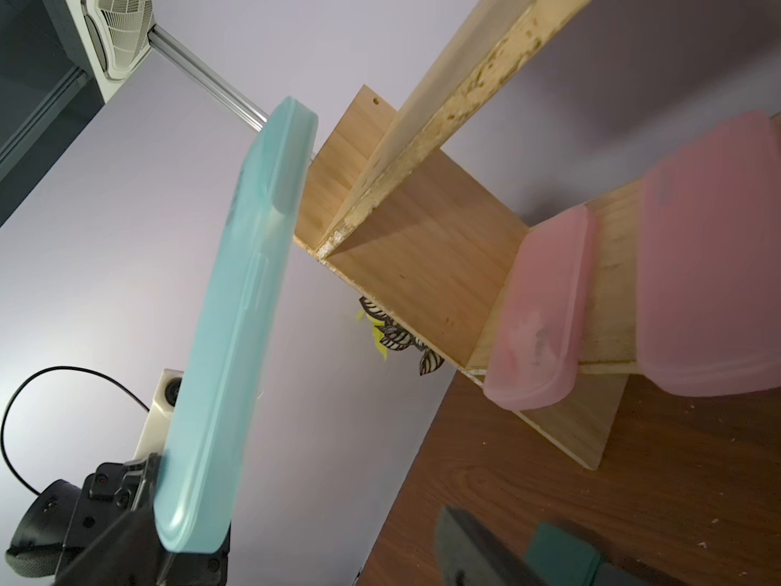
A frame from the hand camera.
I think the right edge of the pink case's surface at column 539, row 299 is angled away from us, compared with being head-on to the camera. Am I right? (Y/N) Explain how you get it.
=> Normal (right, down, forward): (-0.78, -0.56, -0.29)
Result: N
